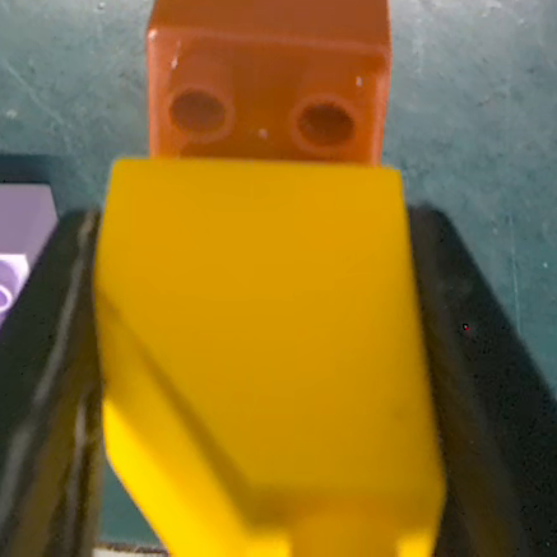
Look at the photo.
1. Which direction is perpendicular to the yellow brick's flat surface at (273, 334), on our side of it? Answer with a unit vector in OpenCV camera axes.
(0.02, -0.45, -0.89)
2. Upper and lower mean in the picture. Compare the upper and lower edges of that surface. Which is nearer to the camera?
The lower edge.
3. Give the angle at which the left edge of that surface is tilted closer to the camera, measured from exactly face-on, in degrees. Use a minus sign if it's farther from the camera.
1
